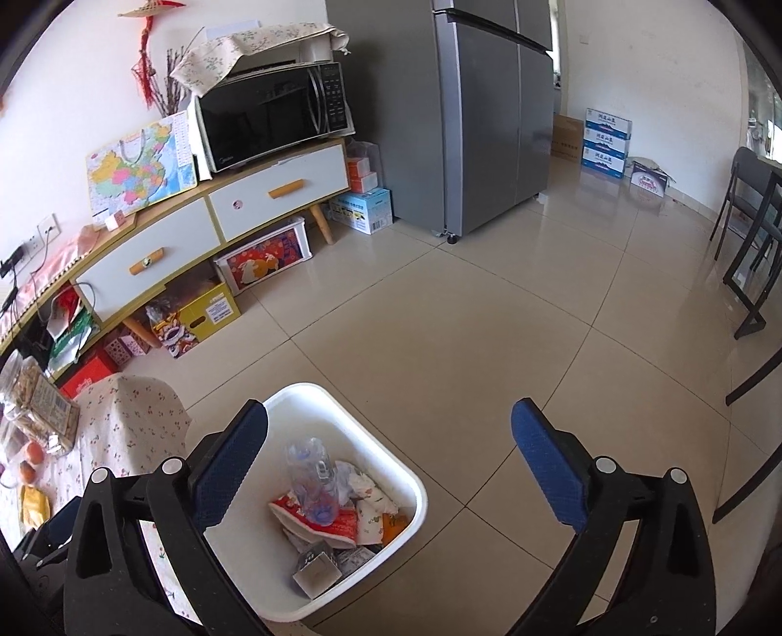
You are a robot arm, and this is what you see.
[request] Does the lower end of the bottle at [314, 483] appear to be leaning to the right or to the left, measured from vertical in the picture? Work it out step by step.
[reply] Ends: lower [326, 525]; upper [303, 439]
Result: to the right
